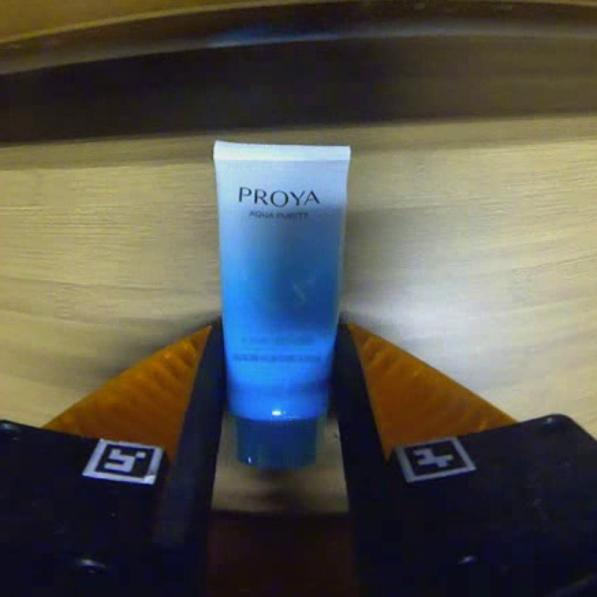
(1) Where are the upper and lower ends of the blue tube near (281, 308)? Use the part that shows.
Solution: (289, 144) and (271, 468)
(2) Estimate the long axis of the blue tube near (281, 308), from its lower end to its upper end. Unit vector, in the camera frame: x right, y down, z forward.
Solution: x=0.05, y=-0.94, z=-0.34
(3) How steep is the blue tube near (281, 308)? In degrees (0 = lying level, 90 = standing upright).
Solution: 15 degrees
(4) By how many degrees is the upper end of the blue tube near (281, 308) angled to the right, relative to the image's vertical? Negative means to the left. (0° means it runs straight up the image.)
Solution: 3
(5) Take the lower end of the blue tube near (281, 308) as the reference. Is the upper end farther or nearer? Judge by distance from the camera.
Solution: Nearer
